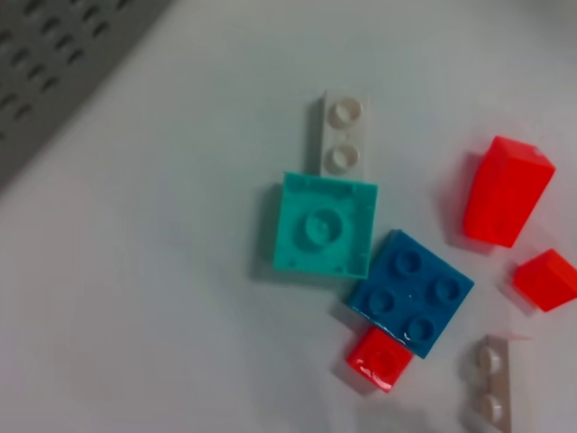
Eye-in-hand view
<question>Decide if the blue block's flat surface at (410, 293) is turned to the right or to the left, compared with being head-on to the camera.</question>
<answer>right</answer>
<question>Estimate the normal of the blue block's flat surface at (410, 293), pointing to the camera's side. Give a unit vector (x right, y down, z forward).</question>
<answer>(0.08, -0.08, -0.99)</answer>
